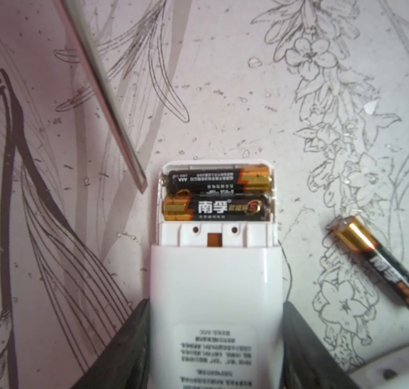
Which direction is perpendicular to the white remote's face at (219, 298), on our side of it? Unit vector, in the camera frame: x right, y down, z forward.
x=-0.10, y=-0.15, z=-0.98
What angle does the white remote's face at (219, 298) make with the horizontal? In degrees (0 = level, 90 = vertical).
5 deg.
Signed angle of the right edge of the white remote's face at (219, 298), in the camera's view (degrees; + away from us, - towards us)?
-2
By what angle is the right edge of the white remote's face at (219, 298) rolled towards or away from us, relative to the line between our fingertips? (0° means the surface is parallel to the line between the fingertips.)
Towards by 4 deg.
